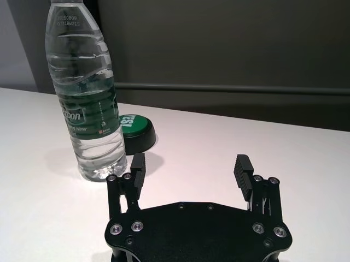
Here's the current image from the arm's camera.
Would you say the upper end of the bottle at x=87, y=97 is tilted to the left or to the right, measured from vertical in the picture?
left
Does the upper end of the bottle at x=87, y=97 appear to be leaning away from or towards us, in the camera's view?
towards
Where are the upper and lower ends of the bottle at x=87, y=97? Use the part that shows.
x=69, y=0 and x=103, y=180
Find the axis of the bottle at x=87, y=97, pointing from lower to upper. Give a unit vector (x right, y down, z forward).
[0.00, -0.89, -0.45]
